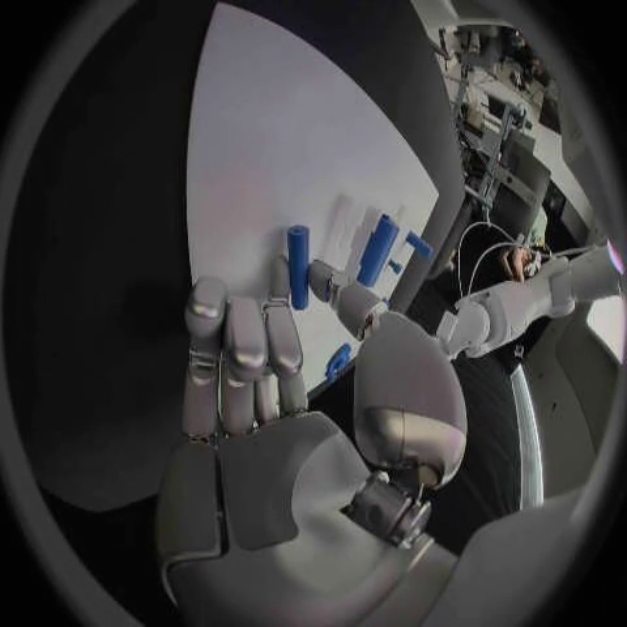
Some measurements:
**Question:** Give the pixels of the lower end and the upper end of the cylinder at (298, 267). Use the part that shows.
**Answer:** (301, 309) and (296, 225)

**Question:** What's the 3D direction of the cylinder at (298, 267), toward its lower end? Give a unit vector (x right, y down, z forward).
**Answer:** [0.00, 0.68, 0.73]

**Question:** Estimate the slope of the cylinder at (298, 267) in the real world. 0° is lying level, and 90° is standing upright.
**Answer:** 4°

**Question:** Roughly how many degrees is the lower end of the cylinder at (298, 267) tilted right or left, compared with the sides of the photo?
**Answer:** Right by 3°

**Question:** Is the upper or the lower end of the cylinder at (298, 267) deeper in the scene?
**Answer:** Lower

